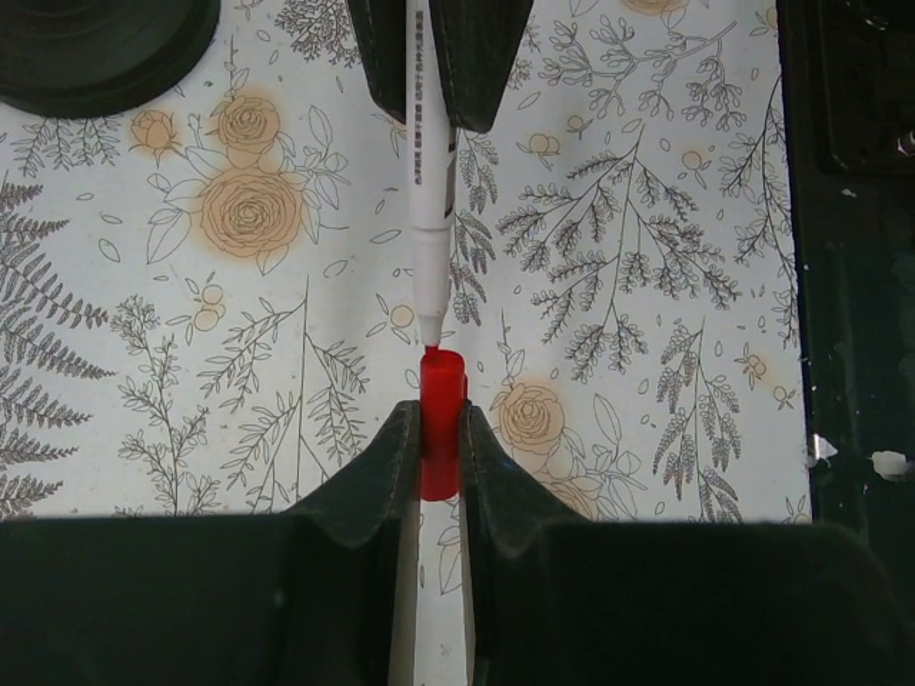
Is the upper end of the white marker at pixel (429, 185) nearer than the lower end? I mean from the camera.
Yes
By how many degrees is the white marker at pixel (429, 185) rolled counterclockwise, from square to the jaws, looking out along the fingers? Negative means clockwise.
1
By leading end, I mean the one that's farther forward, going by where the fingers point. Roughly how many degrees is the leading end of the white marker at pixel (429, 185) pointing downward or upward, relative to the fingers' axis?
Up by 72°
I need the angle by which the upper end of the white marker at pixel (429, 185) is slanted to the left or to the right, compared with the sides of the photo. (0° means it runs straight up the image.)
Left by 1°
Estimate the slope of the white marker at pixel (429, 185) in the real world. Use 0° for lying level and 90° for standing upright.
44°
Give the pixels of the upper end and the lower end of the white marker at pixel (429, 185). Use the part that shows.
(425, 0) and (433, 345)
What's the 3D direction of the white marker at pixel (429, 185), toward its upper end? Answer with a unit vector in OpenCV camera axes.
[0.00, -0.85, -0.52]
